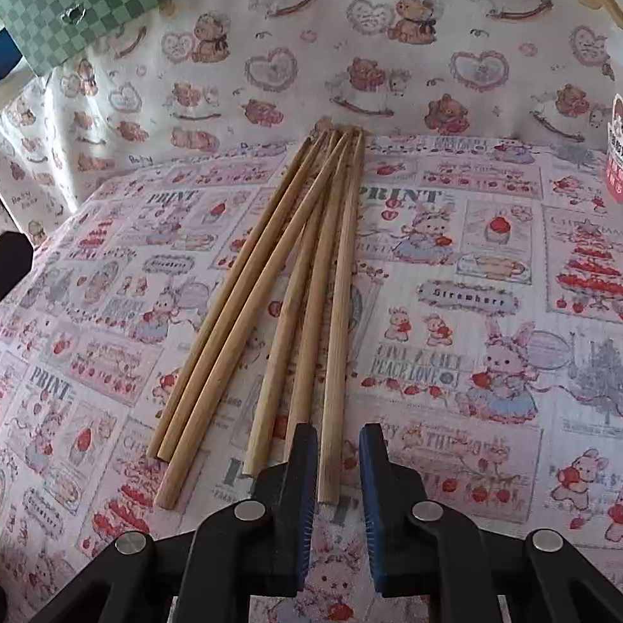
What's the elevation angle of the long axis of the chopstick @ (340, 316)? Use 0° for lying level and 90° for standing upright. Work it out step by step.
Ends: upper (356, 130); lower (324, 503)
Axis, lower to upper (right, down, forward): (0.11, -0.81, 0.57)
Up: (-0.27, -0.58, -0.77)
Result: 0 degrees
